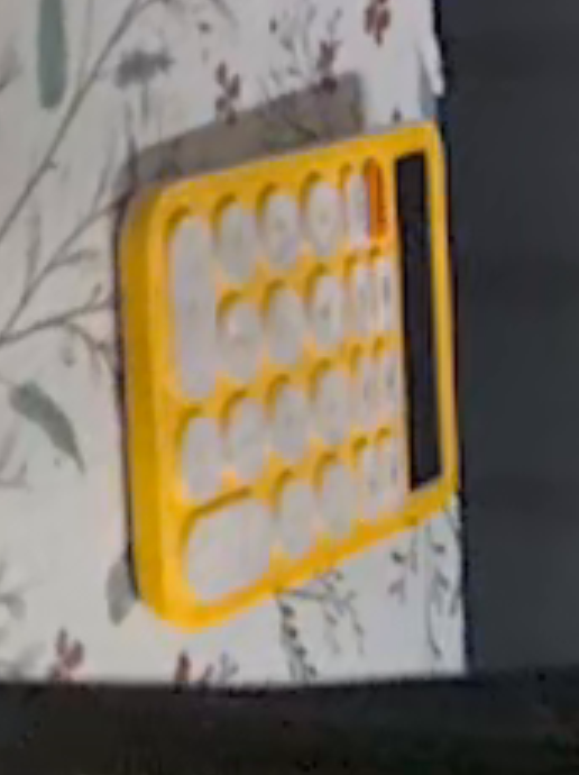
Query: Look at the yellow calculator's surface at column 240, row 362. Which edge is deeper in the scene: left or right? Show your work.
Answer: Normal (right, down, forward): (0.91, 0.07, -0.42)
Result: right
